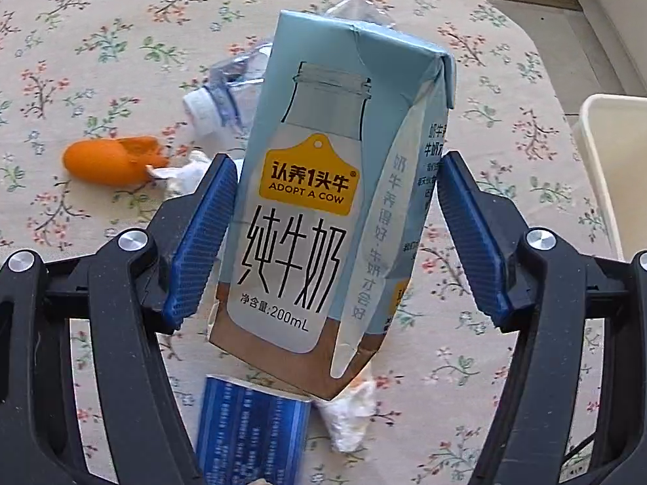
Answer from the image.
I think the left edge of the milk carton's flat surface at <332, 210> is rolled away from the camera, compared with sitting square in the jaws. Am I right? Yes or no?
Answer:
yes
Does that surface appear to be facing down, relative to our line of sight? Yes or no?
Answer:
yes
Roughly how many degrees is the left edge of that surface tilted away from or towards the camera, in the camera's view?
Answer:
away from the camera by 14°
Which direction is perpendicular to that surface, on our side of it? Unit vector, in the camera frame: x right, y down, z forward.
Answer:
[-0.26, 0.22, -0.94]
